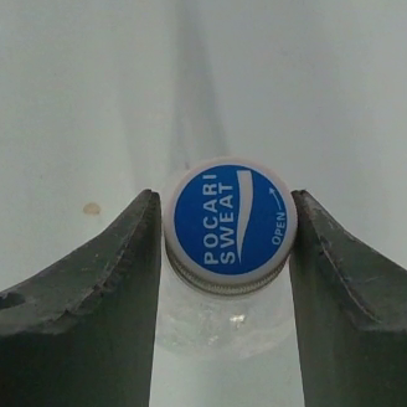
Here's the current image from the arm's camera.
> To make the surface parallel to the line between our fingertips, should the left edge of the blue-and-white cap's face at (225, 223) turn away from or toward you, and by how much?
turn it 5° away from me
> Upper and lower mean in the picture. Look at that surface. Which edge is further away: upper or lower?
upper
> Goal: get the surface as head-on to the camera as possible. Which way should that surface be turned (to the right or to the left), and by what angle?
turn it 4° left
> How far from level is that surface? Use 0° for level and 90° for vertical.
4°
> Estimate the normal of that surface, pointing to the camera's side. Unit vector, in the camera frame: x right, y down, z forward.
x=0.02, y=-0.32, z=-0.95
